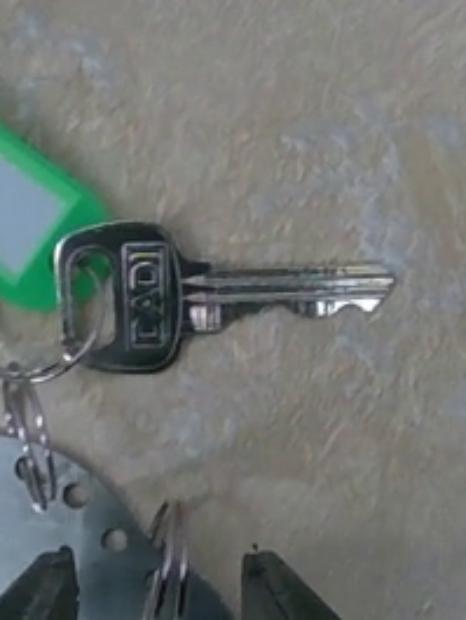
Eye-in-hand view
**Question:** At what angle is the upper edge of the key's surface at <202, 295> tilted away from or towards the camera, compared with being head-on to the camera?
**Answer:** Towards by 6 deg

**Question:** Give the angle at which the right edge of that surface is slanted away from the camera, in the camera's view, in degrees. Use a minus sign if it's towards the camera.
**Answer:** 2

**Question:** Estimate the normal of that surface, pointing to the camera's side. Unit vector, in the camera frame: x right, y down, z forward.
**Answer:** (0.07, 0.11, -0.99)

